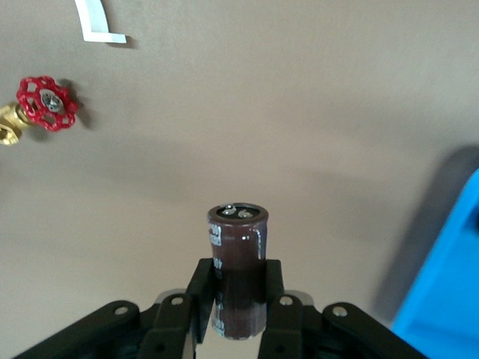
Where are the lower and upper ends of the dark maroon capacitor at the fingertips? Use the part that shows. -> <240, 339> and <237, 203>
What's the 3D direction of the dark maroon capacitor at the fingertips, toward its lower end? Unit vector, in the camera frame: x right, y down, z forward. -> x=0.02, y=0.98, z=0.22
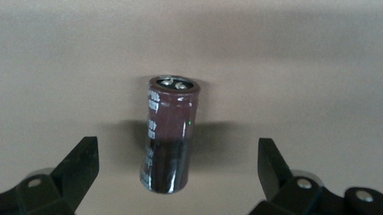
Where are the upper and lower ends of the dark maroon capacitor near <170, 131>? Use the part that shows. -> <178, 76> and <163, 193>
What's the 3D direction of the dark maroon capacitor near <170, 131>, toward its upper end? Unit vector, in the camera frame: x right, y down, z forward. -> x=0.13, y=-0.92, z=-0.37
